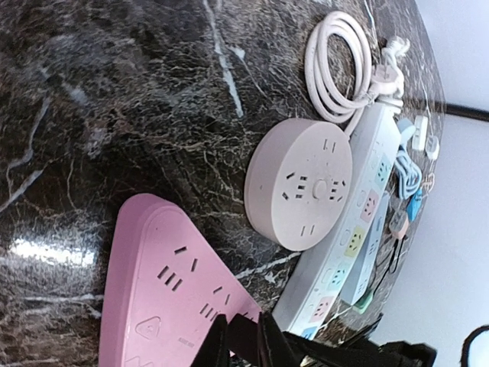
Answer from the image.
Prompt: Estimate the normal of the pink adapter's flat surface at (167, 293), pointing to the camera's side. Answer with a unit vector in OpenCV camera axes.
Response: x=0.73, y=0.14, z=-0.67

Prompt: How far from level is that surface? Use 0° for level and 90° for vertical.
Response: 10°

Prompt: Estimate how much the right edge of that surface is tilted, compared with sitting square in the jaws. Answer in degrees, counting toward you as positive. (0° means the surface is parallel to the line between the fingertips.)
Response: -46

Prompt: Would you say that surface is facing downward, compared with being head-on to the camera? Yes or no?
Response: yes

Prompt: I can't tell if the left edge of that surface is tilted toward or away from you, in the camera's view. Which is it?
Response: toward me

